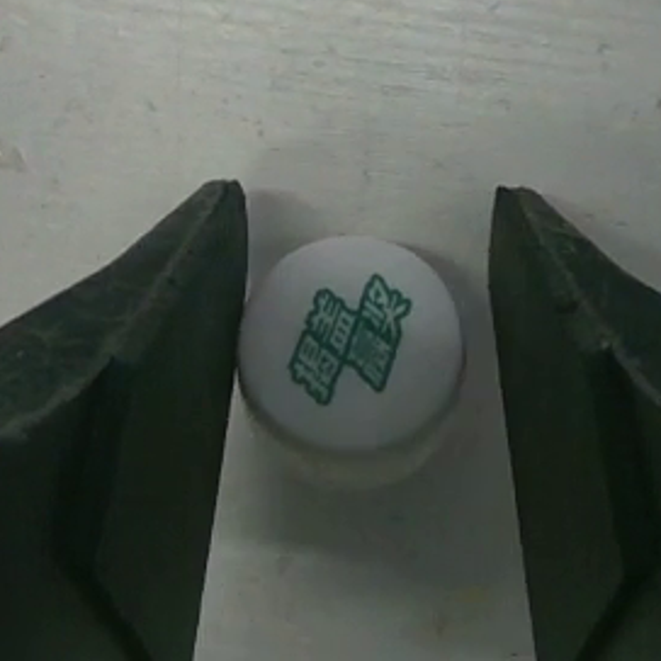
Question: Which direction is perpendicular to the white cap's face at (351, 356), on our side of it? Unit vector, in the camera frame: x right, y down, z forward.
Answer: x=-0.07, y=-0.07, z=-1.00

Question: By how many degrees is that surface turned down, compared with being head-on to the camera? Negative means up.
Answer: -2

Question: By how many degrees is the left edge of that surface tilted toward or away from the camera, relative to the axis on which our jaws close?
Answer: 1 degree away.

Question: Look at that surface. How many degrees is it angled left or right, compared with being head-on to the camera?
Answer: 3 degrees left.

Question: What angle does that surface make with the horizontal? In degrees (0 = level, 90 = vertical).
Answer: 16 degrees.

